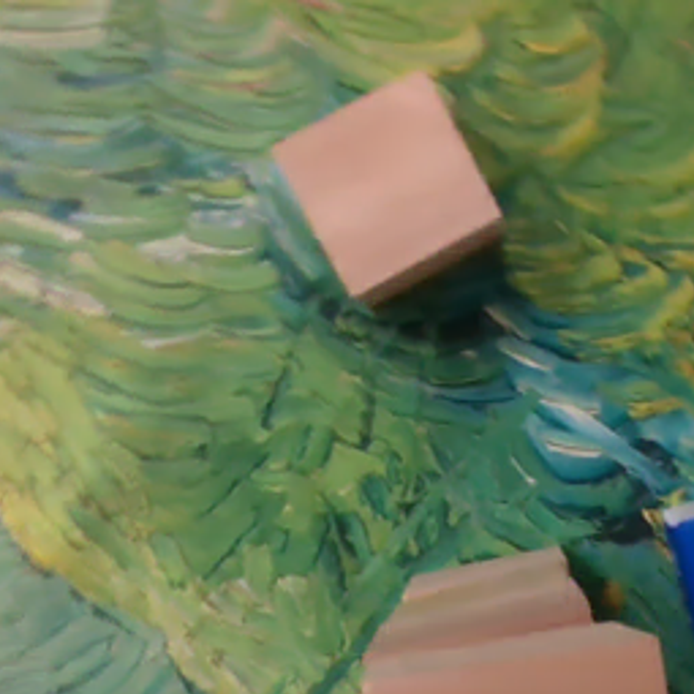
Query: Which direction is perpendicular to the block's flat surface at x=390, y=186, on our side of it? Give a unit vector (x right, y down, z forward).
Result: (-0.12, -0.06, -0.99)
